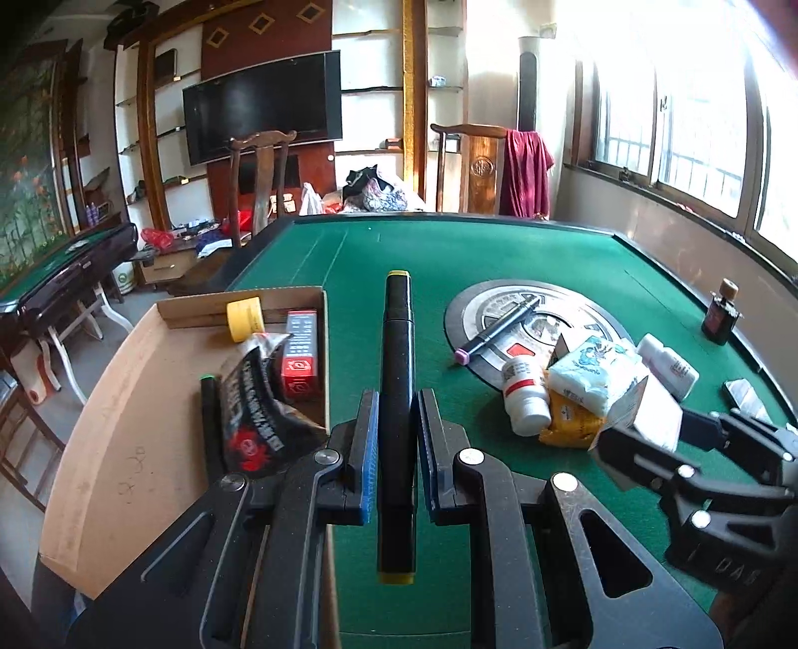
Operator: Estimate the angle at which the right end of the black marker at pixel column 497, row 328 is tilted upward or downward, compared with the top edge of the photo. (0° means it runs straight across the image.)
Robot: 37 deg up
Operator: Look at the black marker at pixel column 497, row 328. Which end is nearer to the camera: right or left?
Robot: Left
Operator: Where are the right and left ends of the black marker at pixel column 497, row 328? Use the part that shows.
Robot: column 539, row 296 and column 454, row 359
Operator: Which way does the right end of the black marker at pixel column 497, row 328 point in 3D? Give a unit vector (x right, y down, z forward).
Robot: [0.75, -0.39, 0.54]
